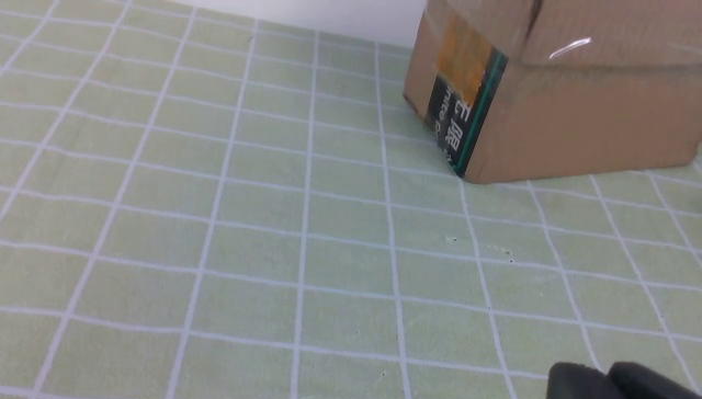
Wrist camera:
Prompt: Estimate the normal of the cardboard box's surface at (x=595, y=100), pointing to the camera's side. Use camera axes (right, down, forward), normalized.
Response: x=0.34, y=0.63, z=-0.69

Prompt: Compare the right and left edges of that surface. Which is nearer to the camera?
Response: left

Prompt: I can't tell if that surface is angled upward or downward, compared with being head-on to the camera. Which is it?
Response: down

